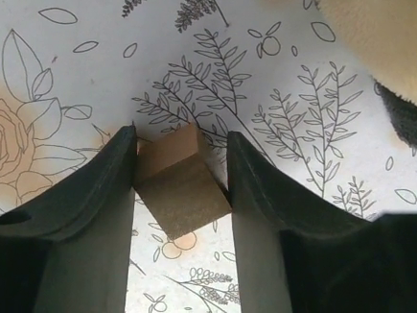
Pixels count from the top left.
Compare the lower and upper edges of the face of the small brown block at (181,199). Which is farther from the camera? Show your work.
Normal (right, down, forward): x=0.12, y=0.45, z=-0.88
Result: the lower edge
